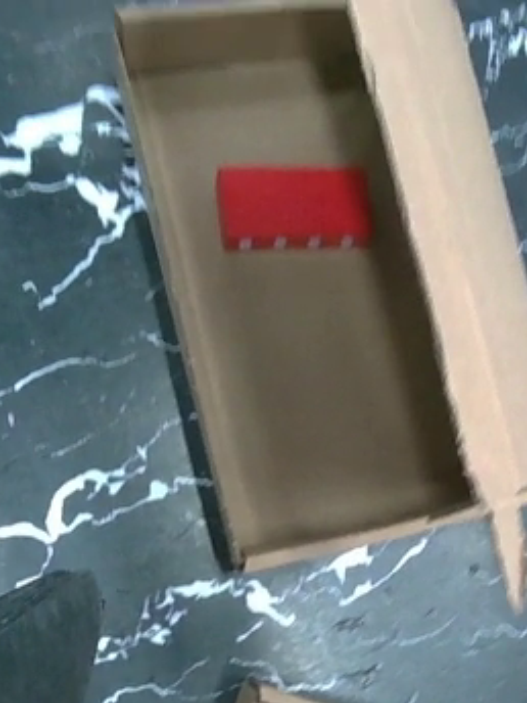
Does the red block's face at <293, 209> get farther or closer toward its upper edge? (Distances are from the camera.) farther
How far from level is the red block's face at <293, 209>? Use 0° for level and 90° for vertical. 1 degree
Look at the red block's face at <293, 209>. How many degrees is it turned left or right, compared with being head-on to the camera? right by 11 degrees
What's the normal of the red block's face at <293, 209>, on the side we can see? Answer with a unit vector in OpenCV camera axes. (0.14, -0.25, -0.96)
